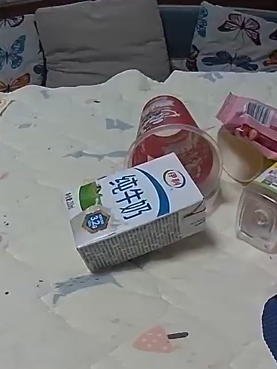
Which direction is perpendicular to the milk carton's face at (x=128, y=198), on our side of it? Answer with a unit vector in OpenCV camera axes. (-0.15, -0.67, -0.73)
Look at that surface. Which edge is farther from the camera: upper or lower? The upper edge.
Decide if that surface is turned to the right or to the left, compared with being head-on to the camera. To the left.
